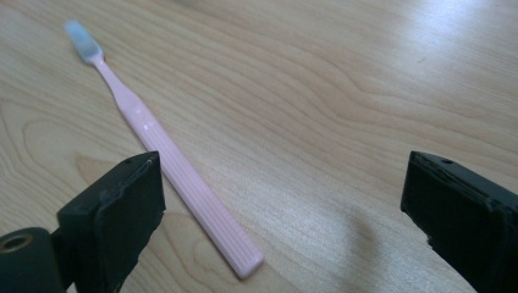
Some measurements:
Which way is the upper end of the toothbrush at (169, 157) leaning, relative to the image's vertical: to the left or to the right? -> left
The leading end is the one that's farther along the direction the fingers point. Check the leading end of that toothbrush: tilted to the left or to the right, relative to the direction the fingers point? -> left
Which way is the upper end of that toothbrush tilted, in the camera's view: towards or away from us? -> away
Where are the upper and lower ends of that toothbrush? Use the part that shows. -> (68, 21) and (254, 270)
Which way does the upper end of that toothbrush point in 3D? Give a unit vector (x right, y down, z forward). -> [-0.64, -0.66, 0.39]
